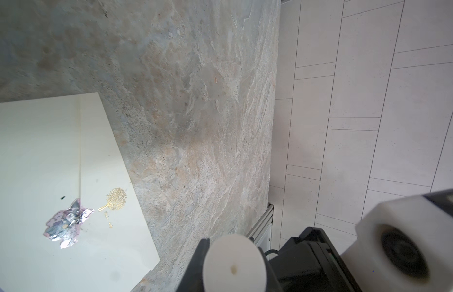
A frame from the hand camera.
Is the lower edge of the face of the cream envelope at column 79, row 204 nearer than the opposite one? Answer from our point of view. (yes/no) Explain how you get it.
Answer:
Normal (right, down, forward): (0.83, 0.08, -0.55)
Result: no
